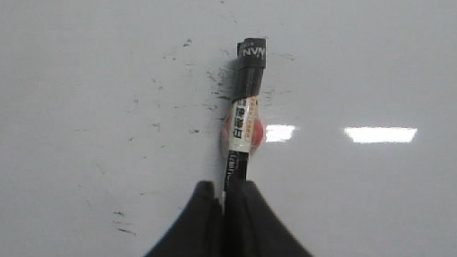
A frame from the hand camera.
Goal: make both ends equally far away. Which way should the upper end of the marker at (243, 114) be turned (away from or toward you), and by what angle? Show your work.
Ends: upper (253, 37); lower (232, 192)
Axis, lower to upper (right, down, forward): (0.13, -0.99, -0.04)
Result: 0°.

